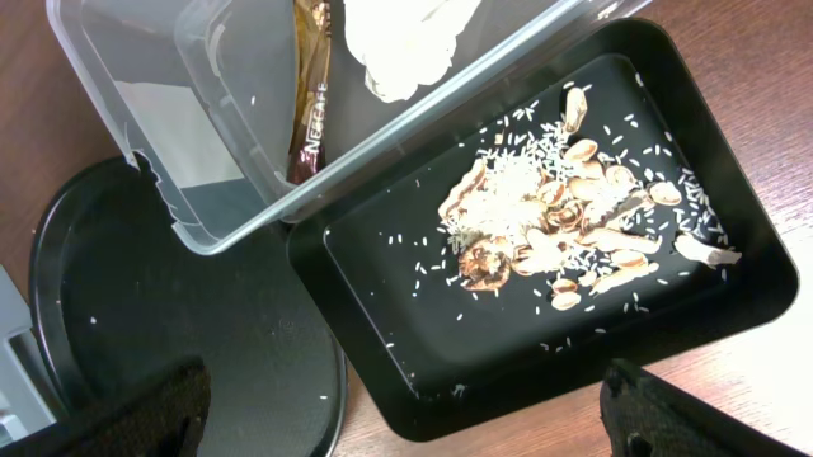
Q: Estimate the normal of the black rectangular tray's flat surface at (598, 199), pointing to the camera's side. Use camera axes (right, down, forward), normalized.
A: (-0.29, 0.20, -0.94)
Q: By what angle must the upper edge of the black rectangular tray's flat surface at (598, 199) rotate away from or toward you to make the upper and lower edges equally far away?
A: Turn it away from me by 8 degrees.
